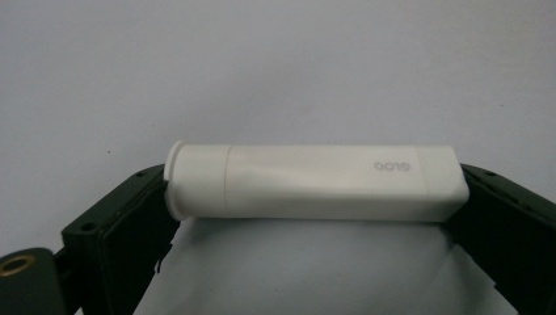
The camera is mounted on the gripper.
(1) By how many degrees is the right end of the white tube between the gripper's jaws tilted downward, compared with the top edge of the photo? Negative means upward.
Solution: 2
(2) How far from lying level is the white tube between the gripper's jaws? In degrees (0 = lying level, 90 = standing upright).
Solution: 3 degrees.
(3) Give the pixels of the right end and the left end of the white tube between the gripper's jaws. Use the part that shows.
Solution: (467,187) and (164,180)
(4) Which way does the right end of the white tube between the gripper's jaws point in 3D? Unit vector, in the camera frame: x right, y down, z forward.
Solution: x=1.00, y=0.02, z=-0.06
